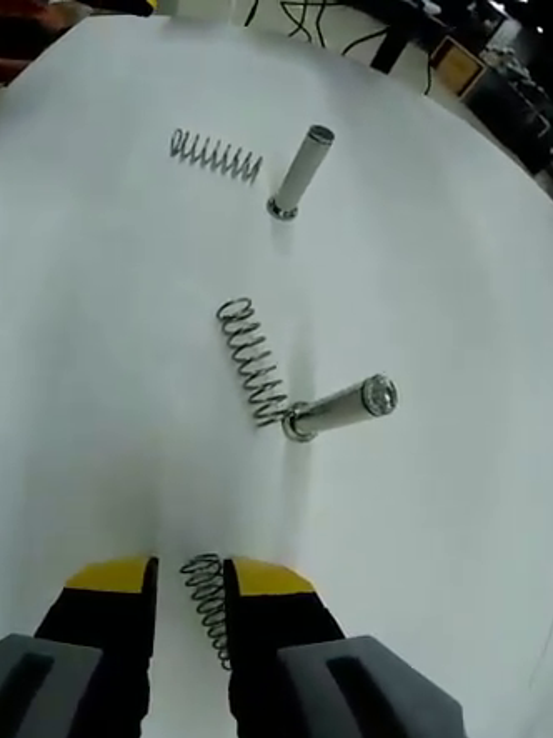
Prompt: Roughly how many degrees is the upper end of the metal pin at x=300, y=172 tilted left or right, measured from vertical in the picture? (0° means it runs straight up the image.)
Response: 28 deg right

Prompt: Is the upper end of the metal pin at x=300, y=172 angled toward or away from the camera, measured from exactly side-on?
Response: Toward the camera

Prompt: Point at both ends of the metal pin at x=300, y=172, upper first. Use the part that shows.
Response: x=324, y=127 and x=276, y=217

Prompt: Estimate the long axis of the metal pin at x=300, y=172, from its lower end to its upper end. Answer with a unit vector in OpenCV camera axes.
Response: (0.35, -0.26, -0.90)

